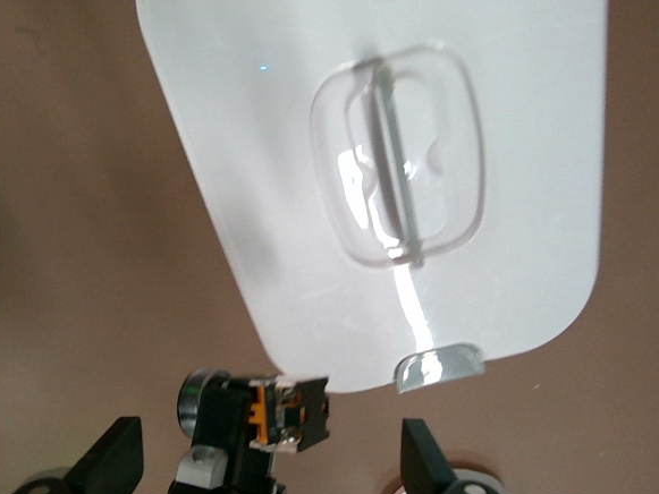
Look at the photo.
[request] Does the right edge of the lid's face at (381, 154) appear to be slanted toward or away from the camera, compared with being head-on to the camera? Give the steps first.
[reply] Normal (right, down, forward): [0.07, 0.37, -0.93]
Result: Away from the camera.
